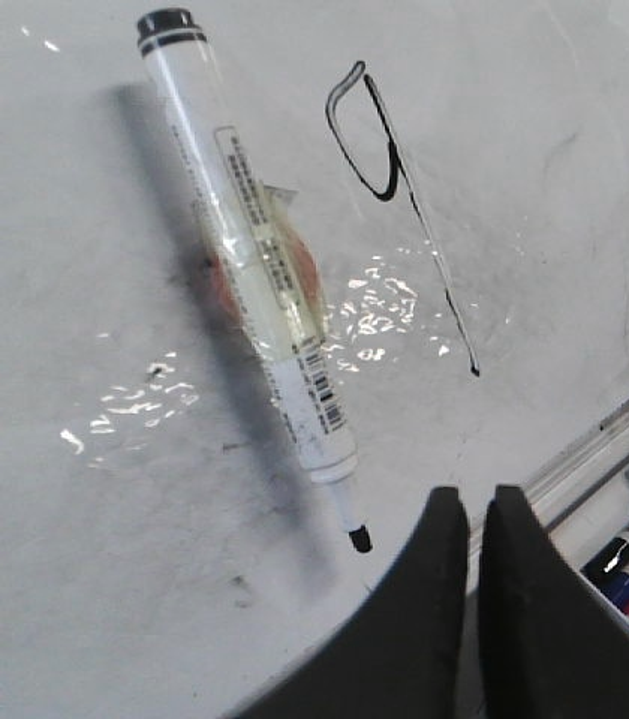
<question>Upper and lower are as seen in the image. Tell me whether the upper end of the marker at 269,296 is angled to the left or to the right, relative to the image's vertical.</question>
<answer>To the left</answer>
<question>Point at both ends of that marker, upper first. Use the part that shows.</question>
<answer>159,9 and 365,552</answer>
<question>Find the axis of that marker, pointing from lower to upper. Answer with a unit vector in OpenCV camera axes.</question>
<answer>[-0.34, -0.93, -0.12]</answer>
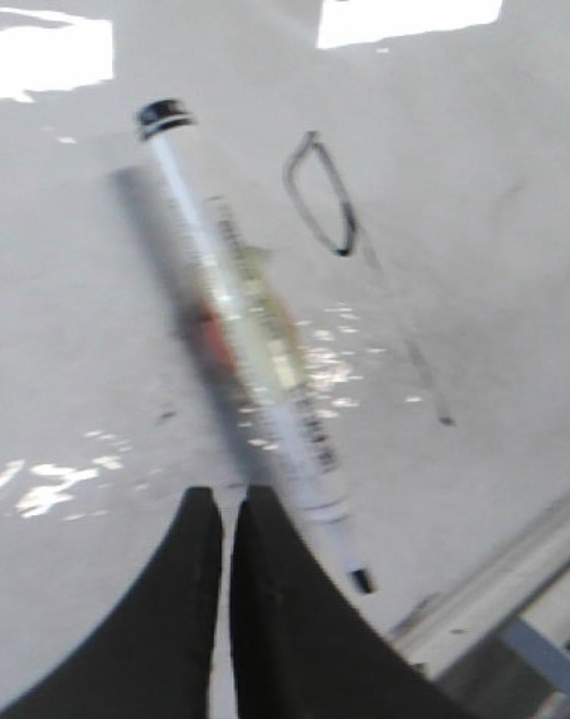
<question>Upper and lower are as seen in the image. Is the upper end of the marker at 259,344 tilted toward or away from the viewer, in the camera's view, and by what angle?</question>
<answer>4 degrees toward the viewer</answer>
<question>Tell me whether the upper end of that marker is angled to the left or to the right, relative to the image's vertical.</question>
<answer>To the left</answer>
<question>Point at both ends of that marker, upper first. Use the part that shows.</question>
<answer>157,101 and 364,594</answer>
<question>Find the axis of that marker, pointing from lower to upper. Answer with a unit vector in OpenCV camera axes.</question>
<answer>[-0.38, -0.92, -0.09]</answer>
